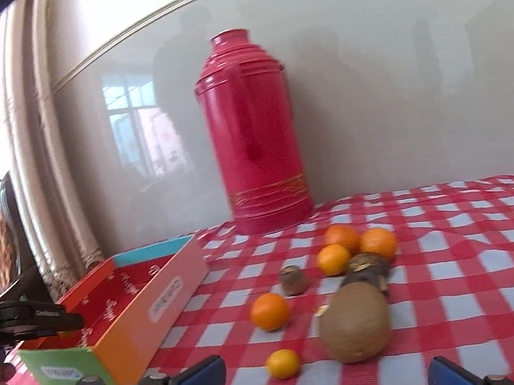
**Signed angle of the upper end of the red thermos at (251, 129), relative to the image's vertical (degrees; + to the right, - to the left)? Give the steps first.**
Ends: upper (227, 30); lower (279, 230)
Result: -15

